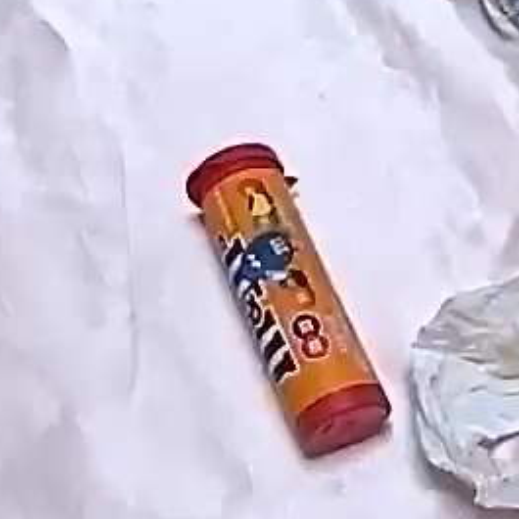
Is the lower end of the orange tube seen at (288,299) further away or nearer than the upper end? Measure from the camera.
Nearer

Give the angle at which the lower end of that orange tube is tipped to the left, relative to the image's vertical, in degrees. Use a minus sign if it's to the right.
-22

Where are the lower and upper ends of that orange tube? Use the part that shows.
(351,448) and (227,148)

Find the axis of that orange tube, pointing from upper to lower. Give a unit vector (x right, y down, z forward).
x=0.32, y=0.82, z=-0.47

